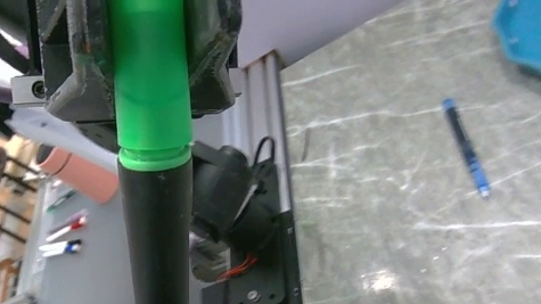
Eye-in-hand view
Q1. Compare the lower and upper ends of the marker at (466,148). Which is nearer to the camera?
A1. Lower

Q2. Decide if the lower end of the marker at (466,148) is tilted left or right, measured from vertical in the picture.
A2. Right

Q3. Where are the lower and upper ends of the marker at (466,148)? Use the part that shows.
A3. (488,197) and (445,99)

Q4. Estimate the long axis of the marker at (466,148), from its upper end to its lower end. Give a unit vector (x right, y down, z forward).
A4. [0.11, 0.70, -0.70]

